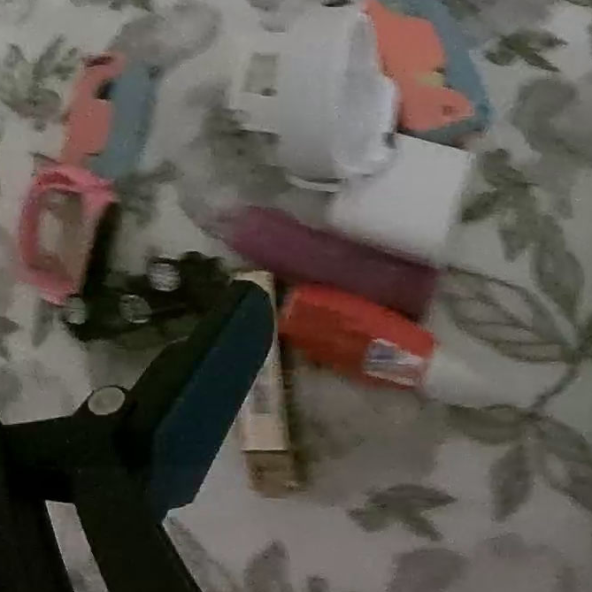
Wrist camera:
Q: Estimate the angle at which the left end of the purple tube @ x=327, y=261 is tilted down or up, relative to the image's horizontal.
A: 19° up
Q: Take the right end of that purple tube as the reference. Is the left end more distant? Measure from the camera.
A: yes
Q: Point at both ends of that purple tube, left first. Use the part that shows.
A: x=223, y=223 and x=434, y=294
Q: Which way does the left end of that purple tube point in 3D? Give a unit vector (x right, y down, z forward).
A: x=-0.89, y=-0.31, z=0.34
